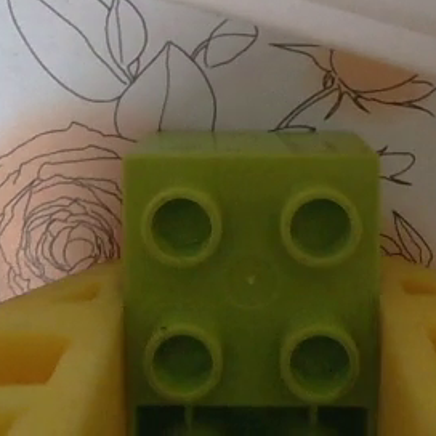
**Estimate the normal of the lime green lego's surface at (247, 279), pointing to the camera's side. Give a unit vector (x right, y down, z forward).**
x=-0.06, y=0.27, z=-0.96

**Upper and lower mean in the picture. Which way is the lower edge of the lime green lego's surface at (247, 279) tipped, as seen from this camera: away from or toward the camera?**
Away from the camera

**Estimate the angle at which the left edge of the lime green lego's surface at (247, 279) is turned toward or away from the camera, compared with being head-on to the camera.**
Away from the camera by 1°

